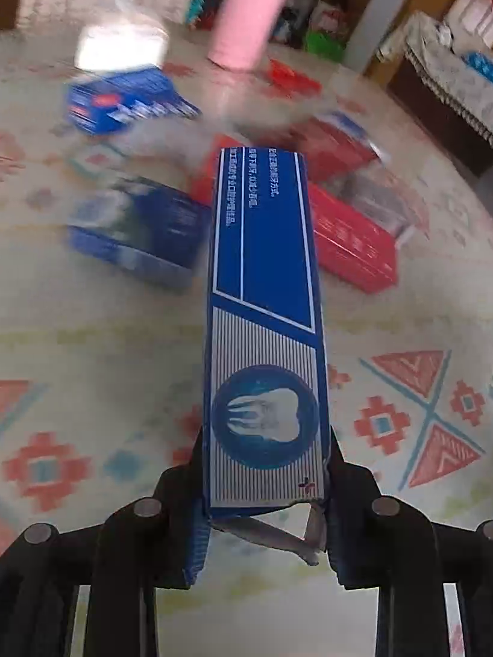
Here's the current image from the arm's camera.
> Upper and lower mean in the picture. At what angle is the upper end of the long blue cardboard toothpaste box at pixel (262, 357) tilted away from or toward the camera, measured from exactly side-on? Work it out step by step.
Ends: upper (259, 146); lower (265, 568)
Axis, lower to upper (right, down, forward): (0.00, -0.93, 0.37)
Result: Away from the camera by 25°
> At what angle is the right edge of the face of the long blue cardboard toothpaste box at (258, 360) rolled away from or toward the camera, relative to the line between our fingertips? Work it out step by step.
Normal (right, down, forward): (0.00, -0.38, -0.92)
Line between the fingertips: (1.00, 0.01, -0.04)
Result: Away from the camera by 2°
